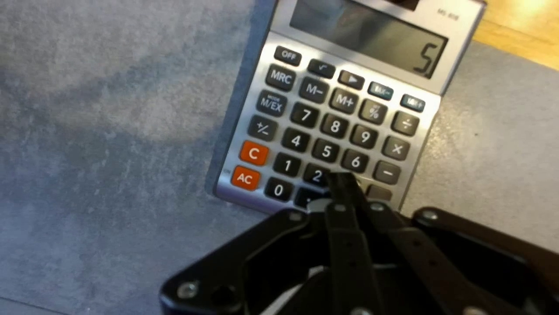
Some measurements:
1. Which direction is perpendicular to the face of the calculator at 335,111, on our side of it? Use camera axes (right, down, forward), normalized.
x=0.06, y=0.06, z=-1.00
